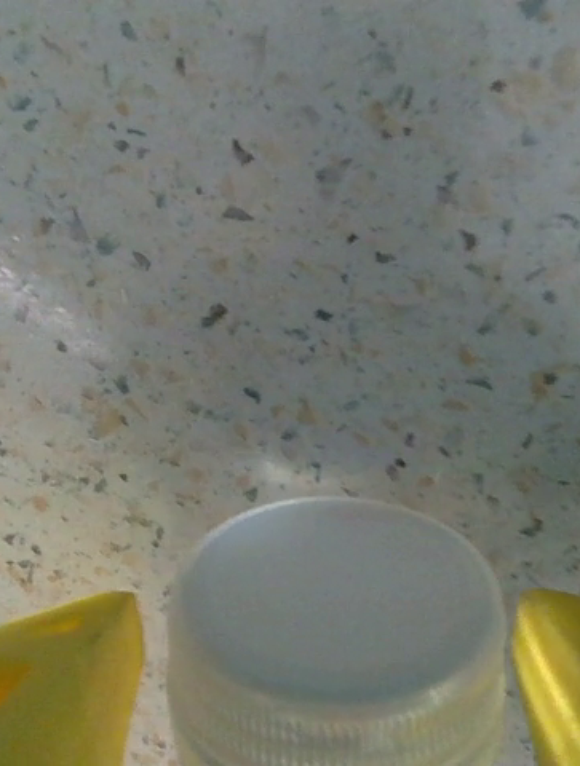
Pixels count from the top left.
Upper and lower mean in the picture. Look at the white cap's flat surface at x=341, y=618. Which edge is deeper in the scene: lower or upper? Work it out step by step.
Normal (right, down, forward): [-0.01, -0.84, -0.55]
Result: upper
